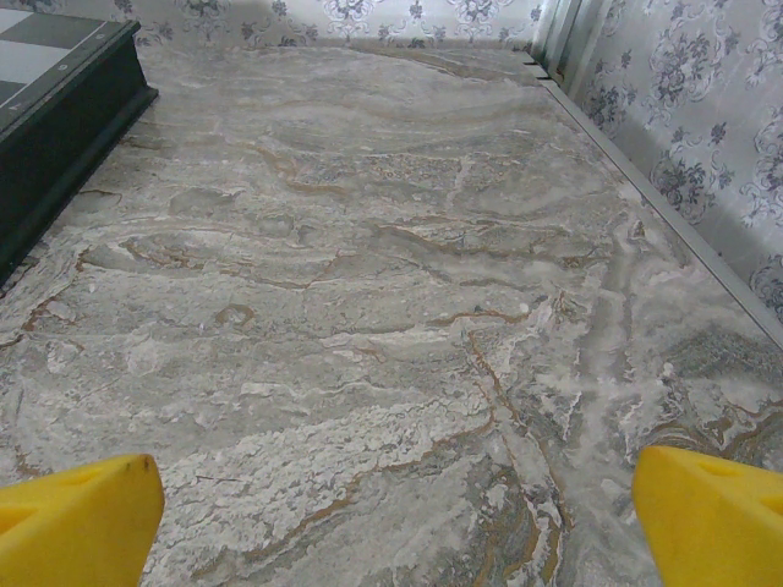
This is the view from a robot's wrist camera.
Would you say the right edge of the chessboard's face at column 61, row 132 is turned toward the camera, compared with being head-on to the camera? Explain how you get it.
Normal (right, down, forward): x=0.99, y=0.12, z=0.04
Result: no

